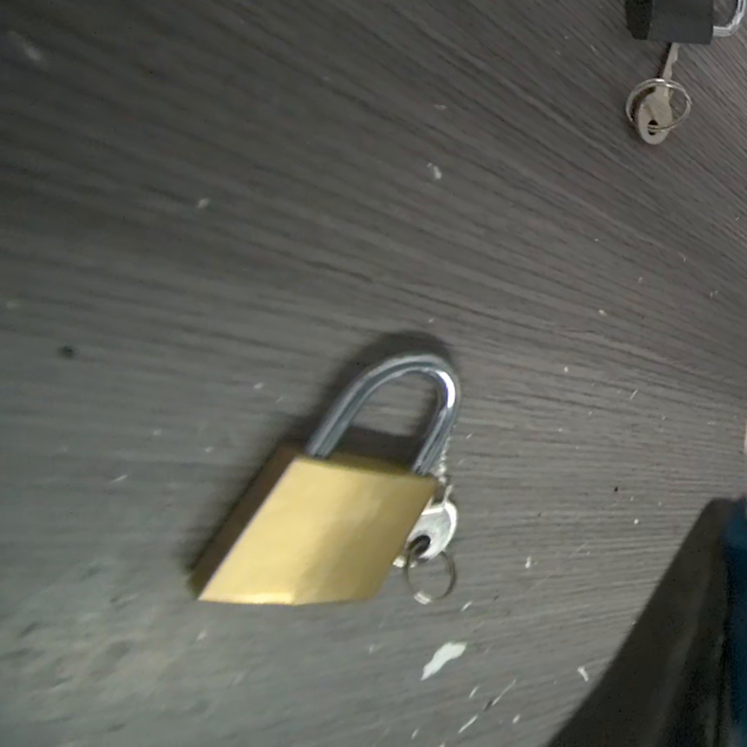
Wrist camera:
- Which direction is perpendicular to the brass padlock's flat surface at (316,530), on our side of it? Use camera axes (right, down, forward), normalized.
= x=0.38, y=0.31, z=-0.87
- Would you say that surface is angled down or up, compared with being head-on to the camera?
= Down
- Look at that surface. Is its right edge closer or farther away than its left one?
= Farther away
